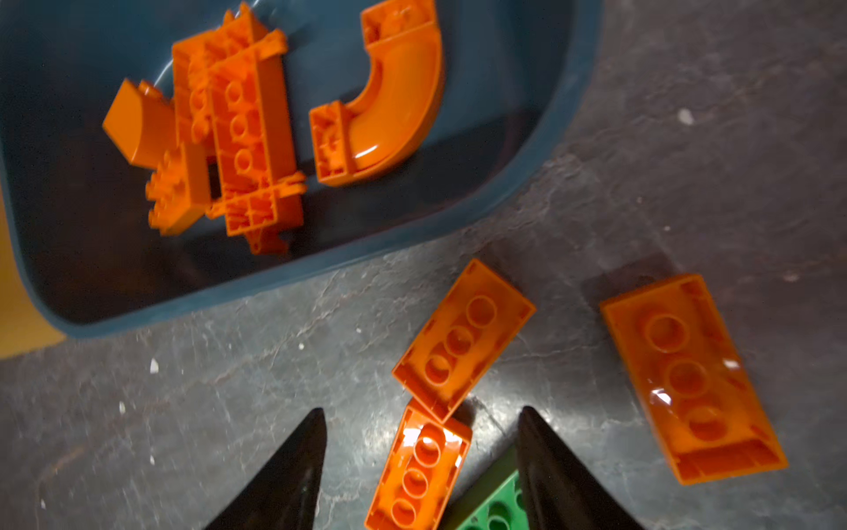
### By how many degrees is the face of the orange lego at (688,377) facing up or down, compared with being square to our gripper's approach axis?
25 degrees up

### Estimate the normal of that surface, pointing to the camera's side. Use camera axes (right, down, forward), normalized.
x=-0.31, y=0.04, z=-0.95

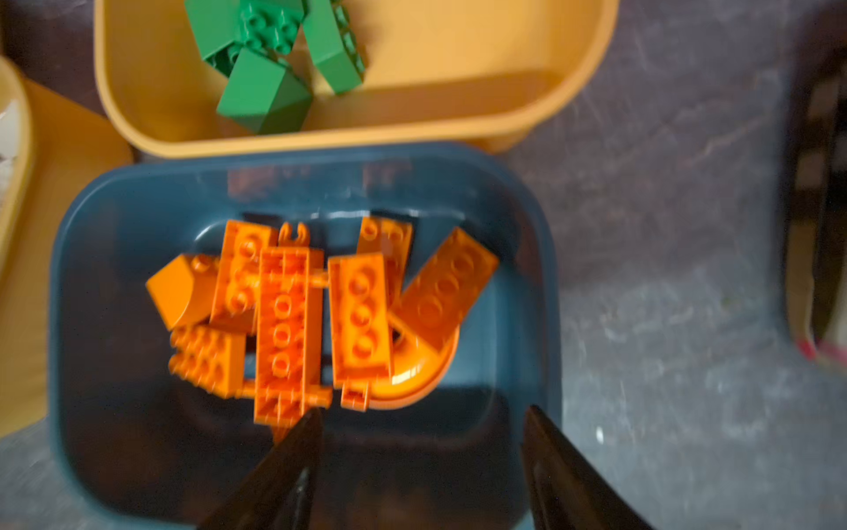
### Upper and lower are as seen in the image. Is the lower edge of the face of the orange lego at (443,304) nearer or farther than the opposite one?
Nearer

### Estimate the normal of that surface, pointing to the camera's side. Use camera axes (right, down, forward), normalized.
x=0.18, y=-0.44, z=-0.88

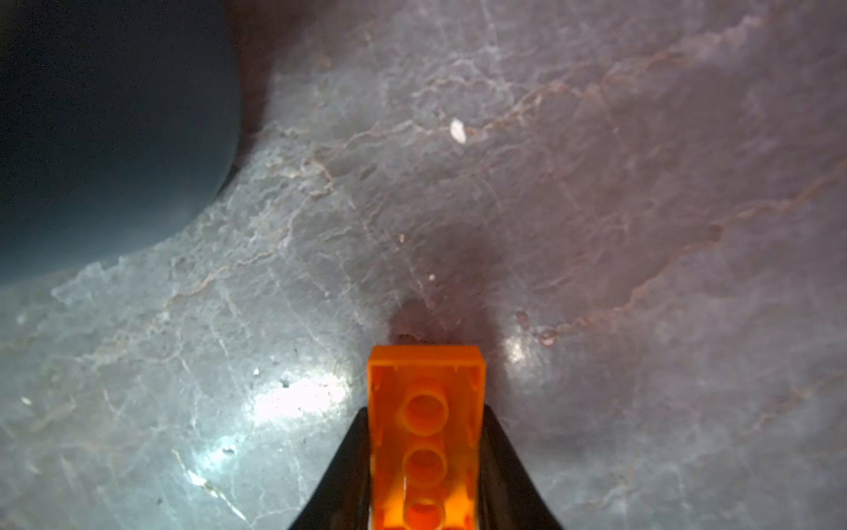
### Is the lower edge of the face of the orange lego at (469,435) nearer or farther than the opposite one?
Farther

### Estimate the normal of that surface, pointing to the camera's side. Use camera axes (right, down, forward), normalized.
x=0.03, y=0.13, z=-0.99

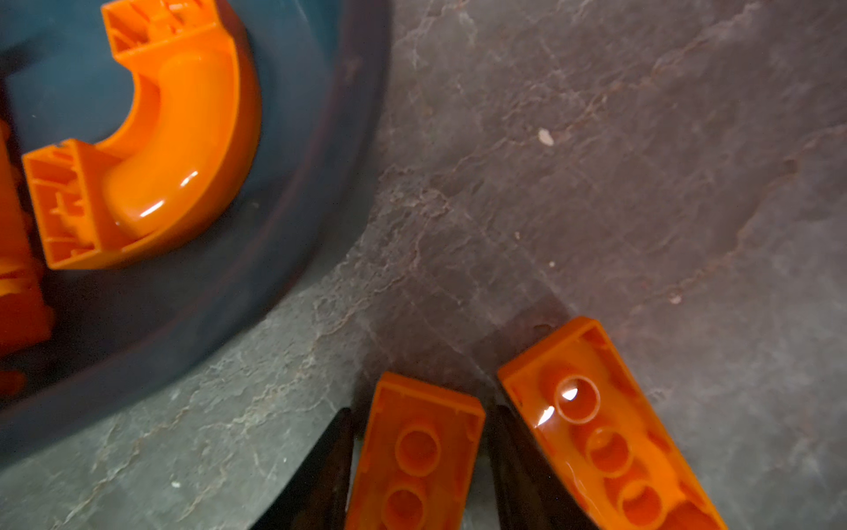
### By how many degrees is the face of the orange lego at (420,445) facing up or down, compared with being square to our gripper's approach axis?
34 degrees up

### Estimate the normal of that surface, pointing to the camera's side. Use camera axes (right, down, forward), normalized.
x=0.02, y=-0.12, z=-0.99

